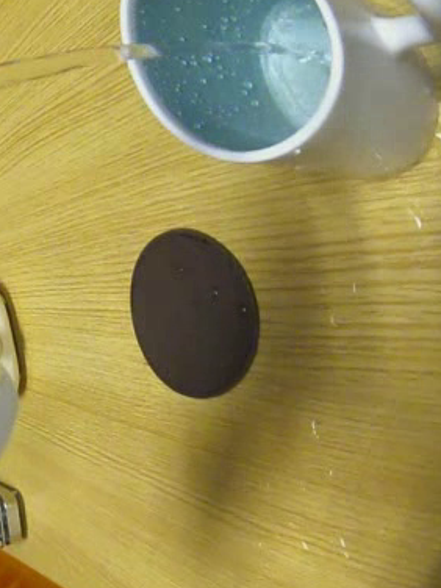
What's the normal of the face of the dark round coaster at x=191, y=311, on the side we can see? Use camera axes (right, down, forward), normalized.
(-0.51, 0.08, -0.85)

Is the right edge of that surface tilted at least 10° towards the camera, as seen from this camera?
yes

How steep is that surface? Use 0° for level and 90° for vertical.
2°

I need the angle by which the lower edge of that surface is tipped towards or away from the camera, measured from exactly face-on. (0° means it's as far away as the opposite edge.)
away from the camera by 7°

